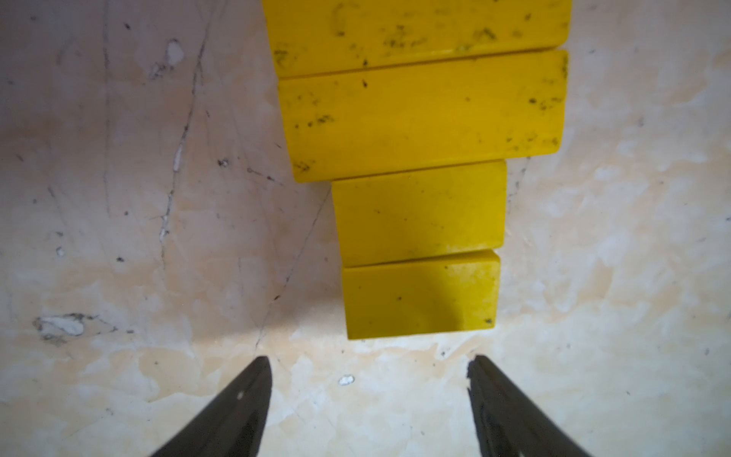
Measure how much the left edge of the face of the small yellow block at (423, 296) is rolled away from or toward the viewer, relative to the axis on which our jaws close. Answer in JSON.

{"direction": "toward", "degrees": 3}

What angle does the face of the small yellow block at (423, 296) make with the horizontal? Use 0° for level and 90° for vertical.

1°.

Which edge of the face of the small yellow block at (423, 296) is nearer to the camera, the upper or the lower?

Upper.

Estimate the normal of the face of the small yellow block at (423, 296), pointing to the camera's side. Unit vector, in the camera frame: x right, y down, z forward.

(0.03, 0.29, -0.96)

